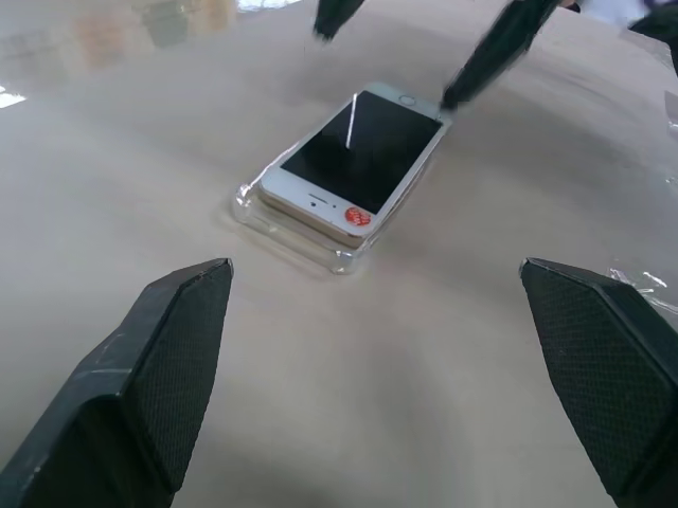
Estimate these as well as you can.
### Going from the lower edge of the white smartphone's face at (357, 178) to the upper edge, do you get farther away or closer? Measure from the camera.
farther away

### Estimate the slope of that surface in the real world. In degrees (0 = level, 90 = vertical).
2 degrees

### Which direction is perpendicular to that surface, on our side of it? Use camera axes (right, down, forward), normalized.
[0.21, -0.63, -0.75]

